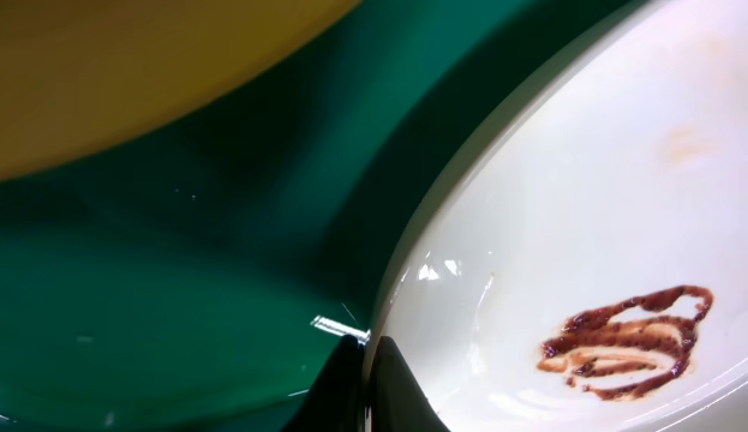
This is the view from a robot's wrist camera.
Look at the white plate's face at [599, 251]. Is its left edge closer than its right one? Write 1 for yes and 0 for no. 1
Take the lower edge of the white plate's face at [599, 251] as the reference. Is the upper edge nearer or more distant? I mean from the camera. nearer
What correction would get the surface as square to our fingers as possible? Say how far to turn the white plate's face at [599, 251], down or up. turn it 2 deg up
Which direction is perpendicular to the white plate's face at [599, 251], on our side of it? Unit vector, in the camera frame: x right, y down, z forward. [0.20, 0.46, -0.87]
